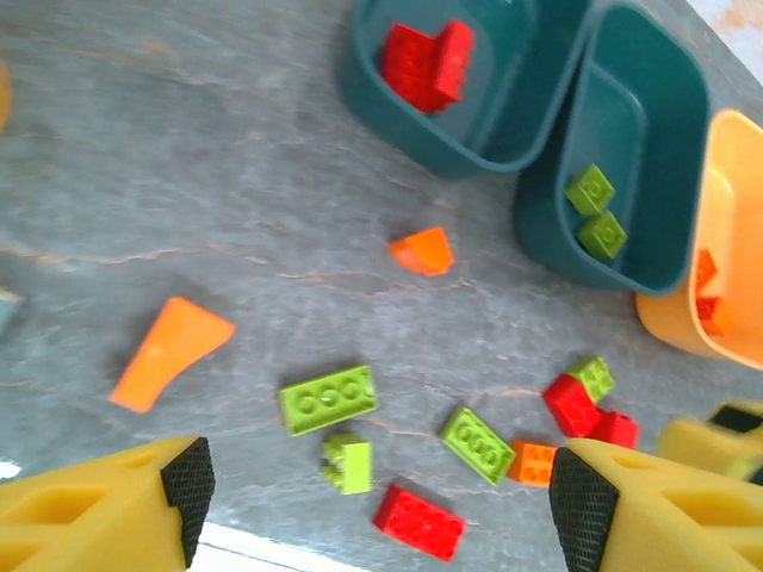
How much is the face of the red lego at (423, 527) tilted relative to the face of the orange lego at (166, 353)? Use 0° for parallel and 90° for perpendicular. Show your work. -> Normal (right, down, forward): (0.43, -0.12, -0.90)
Other normal: (0.43, -0.07, -0.90)
Result: 3 degrees
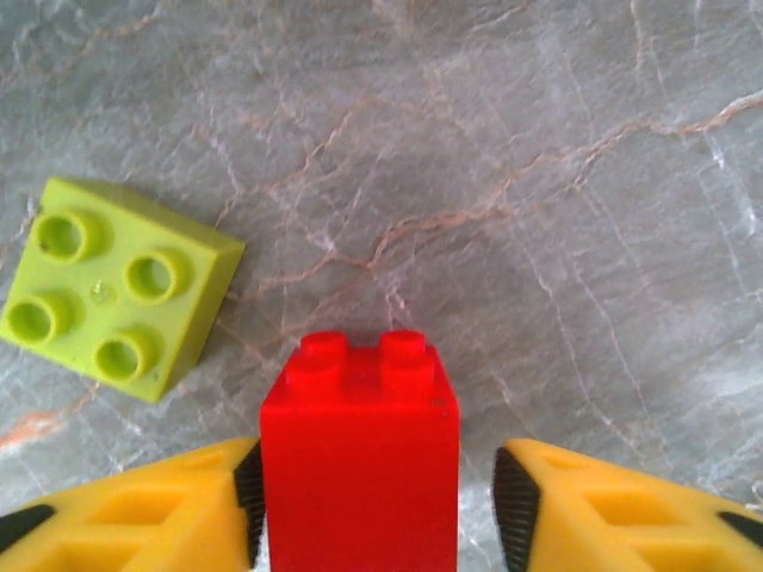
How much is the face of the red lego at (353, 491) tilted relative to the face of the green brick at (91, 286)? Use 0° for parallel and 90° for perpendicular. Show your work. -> Normal (right, down, forward): (0.01, 0.15, -0.99)
Other normal: (-0.02, 0.17, -0.99)
Result: 2 degrees
